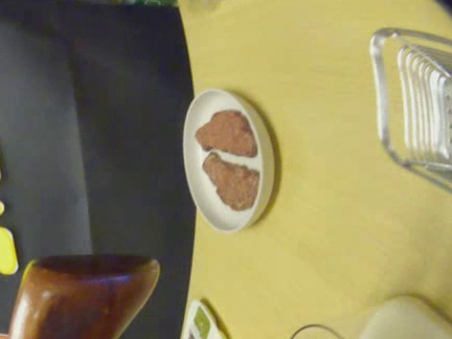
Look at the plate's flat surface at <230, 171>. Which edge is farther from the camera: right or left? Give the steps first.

Normal (right, down, forward): (-0.84, 0.06, -0.54)
Result: the left edge

